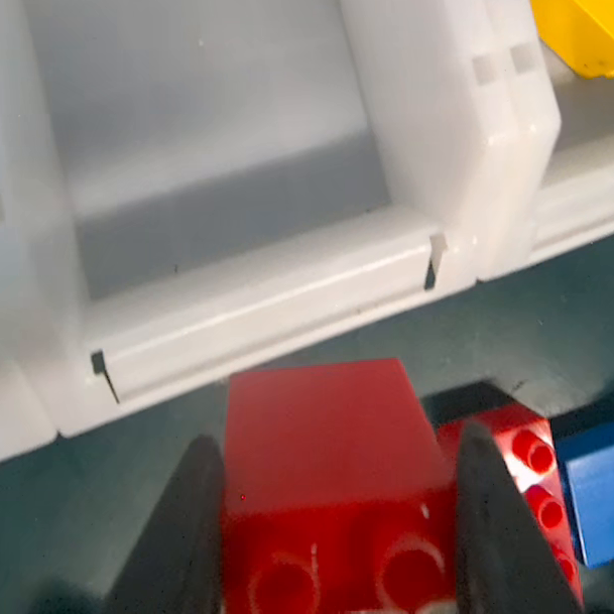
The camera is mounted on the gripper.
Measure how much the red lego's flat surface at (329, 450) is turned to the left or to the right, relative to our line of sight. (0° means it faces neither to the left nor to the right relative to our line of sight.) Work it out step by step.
Normal (right, down, forward): [-0.07, -0.93, -0.36]
Result: 7° to the left
